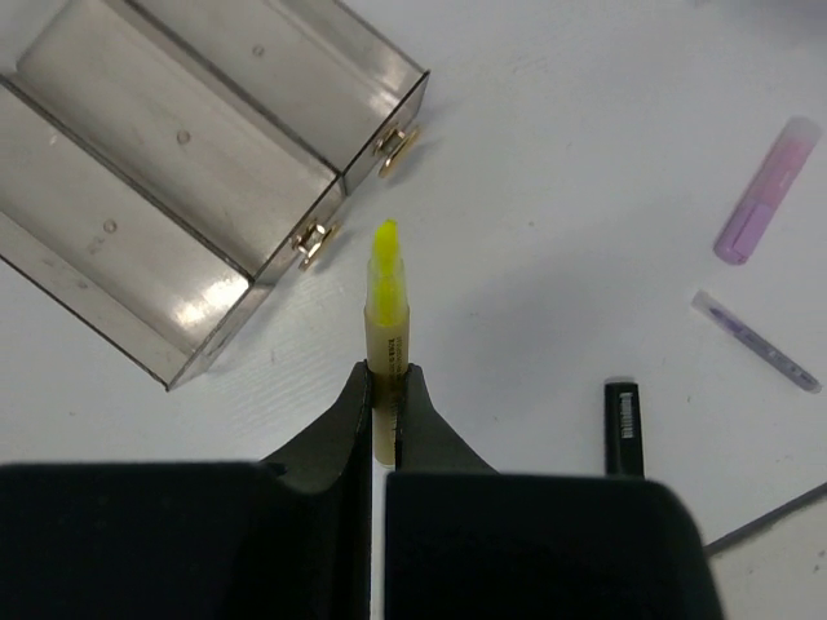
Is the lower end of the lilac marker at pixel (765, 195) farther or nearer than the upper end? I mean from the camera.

Nearer.

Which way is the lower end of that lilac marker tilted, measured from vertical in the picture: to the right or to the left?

To the left.

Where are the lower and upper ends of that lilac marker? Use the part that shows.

(725, 262) and (811, 119)

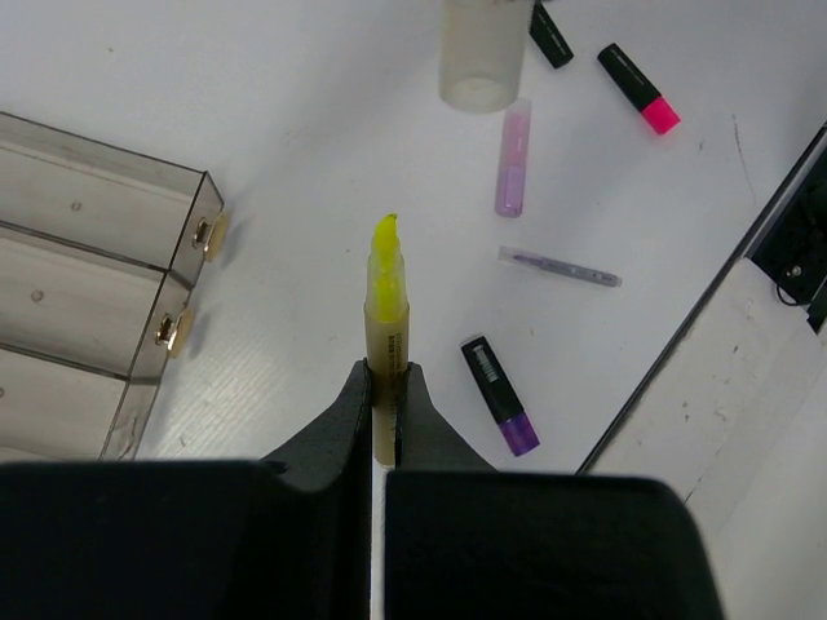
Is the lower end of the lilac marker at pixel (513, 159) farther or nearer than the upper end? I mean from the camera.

Nearer.

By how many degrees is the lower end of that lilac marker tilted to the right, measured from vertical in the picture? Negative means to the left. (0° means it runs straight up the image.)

-5

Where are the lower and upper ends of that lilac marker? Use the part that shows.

(508, 216) and (518, 98)

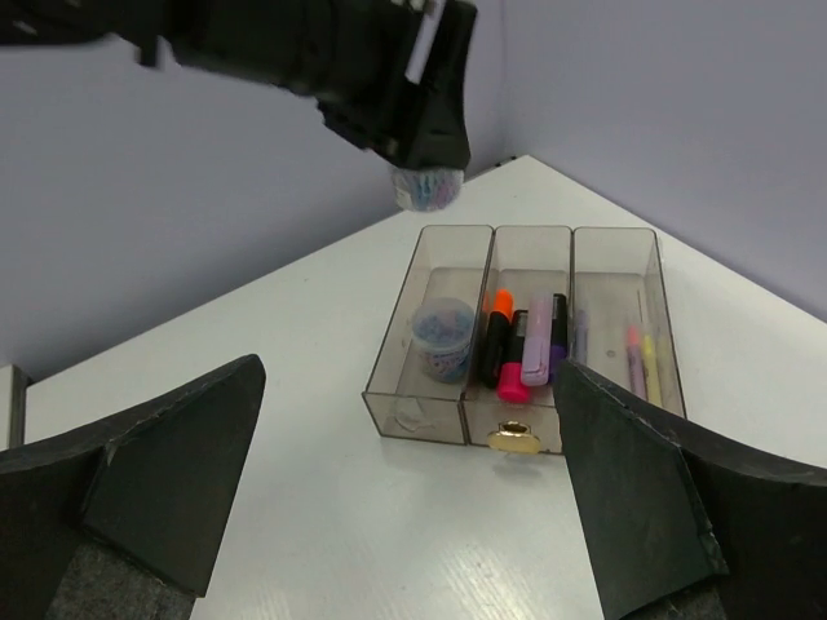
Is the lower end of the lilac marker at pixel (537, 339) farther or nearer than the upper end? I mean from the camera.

Nearer.

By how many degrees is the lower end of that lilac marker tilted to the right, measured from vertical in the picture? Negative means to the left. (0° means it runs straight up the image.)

-5

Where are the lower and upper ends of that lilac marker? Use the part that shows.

(533, 386) and (542, 293)

